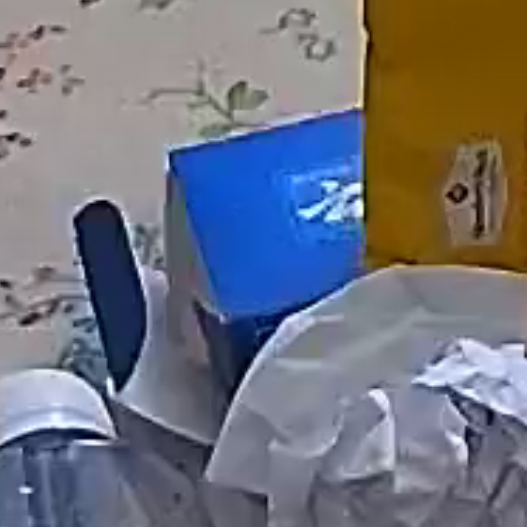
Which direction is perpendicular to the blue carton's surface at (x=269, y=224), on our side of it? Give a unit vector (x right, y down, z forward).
(-0.09, -0.68, -0.73)

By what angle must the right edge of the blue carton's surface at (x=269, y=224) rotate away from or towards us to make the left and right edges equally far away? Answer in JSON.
{"turn": "away", "degrees": 7}

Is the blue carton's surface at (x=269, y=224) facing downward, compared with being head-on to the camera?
No.

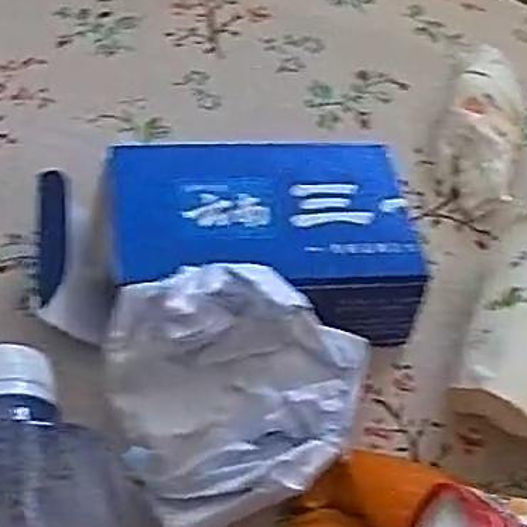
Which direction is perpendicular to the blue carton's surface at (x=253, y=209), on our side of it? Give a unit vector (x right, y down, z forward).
(0.19, -0.50, -0.84)

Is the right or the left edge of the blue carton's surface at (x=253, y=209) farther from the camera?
Right.

